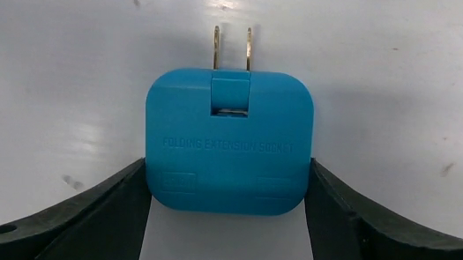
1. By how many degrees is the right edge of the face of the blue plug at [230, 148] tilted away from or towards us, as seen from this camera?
towards us by 3 degrees
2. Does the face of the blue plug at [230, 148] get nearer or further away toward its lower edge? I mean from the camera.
further away
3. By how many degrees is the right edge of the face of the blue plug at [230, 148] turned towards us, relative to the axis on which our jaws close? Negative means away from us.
0
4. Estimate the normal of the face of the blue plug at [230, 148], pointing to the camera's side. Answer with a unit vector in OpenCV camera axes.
(-0.04, 0.12, -0.99)
